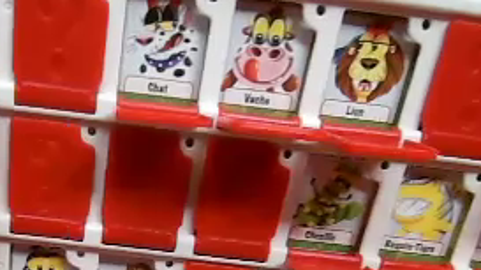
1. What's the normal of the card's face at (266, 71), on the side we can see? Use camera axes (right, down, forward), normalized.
(0.19, 0.14, -0.97)
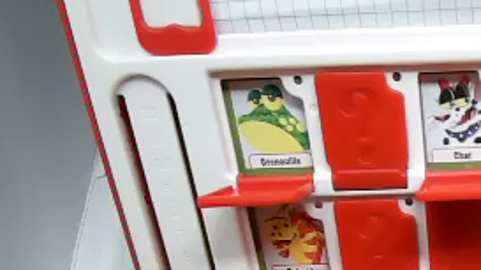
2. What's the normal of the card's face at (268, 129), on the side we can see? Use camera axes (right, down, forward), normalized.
(-0.36, 0.12, -0.92)
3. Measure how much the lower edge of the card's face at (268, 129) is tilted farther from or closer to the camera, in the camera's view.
farther by 6 degrees
